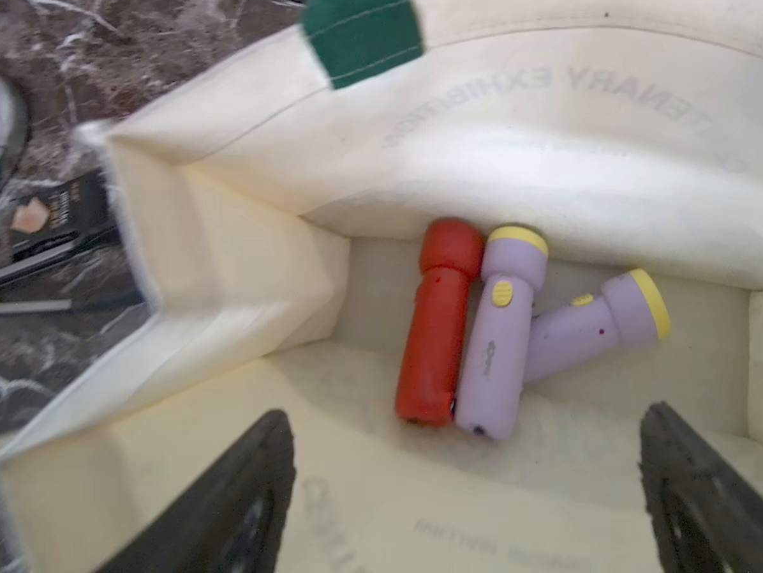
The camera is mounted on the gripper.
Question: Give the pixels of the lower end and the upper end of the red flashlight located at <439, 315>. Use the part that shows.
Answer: <422, 424> and <454, 219>

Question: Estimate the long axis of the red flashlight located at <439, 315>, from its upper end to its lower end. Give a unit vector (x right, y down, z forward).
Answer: (-0.21, 0.93, -0.31)

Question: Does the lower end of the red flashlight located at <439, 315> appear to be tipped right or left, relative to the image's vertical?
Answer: left

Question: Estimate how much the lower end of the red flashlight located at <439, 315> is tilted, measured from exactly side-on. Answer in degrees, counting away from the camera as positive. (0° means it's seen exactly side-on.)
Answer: -17

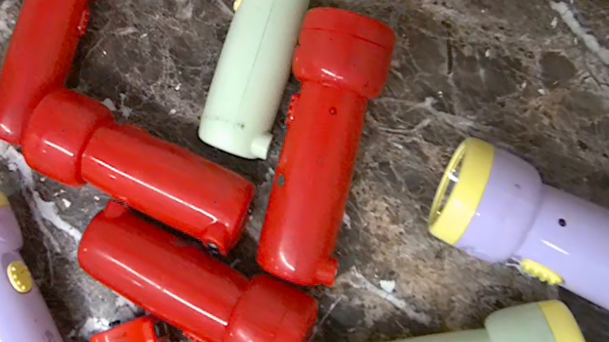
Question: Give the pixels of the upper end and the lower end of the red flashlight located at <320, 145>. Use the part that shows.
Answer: <353, 13> and <287, 280>

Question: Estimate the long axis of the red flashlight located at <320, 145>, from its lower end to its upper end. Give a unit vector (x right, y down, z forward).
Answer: (0.26, -0.96, -0.05)

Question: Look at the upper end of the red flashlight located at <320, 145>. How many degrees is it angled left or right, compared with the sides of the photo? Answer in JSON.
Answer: {"direction": "right", "degrees": 14}

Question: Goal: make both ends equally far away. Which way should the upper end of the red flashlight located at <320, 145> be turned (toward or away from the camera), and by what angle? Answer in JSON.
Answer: {"turn": "none", "degrees": 0}

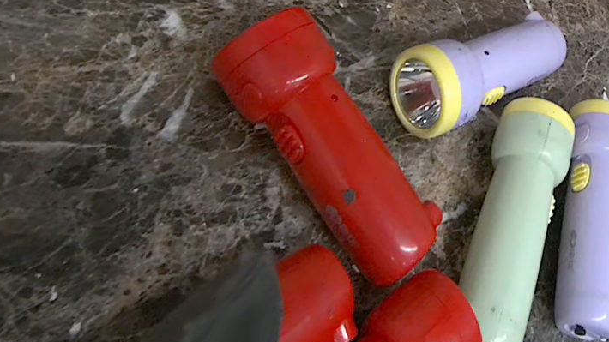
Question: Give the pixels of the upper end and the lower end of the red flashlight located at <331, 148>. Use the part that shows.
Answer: <252, 27> and <411, 270>

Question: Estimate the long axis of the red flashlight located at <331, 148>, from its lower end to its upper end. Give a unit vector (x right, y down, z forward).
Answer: (-0.58, -0.81, -0.03)

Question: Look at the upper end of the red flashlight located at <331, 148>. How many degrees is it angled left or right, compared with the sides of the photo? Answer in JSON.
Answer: {"direction": "left", "degrees": 33}

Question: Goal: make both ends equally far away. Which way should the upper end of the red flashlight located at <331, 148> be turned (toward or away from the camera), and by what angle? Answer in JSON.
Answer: {"turn": "away", "degrees": 1}

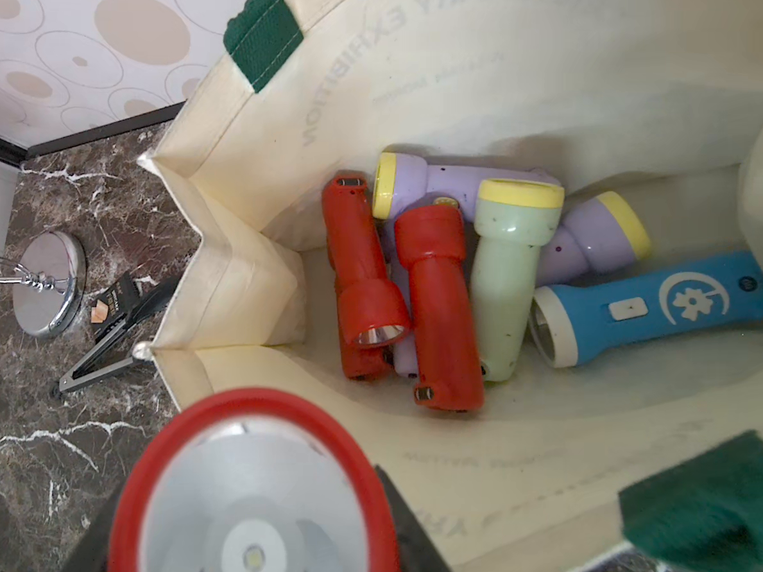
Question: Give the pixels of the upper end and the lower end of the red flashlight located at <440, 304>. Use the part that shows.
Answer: <426, 205> and <455, 410>

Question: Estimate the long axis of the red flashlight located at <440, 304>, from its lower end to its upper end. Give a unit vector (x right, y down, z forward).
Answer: (-0.10, -0.97, 0.21)

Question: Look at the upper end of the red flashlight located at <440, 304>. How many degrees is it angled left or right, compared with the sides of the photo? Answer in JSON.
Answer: {"direction": "left", "degrees": 8}

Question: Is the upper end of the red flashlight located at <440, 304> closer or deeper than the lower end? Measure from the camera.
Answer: deeper

